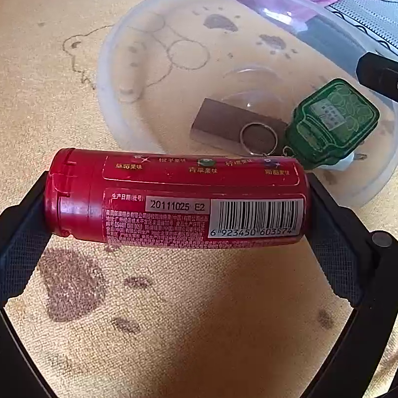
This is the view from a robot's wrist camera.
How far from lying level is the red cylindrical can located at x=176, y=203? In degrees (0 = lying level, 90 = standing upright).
1 degree

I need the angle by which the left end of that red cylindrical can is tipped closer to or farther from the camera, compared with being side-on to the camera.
2 degrees closer

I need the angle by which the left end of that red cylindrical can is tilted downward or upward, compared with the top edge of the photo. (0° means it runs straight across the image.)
1 degree up

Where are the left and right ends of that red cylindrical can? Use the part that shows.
x=44, y=193 and x=309, y=198

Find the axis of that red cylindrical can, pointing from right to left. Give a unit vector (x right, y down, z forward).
x=-0.99, y=-0.01, z=-0.10

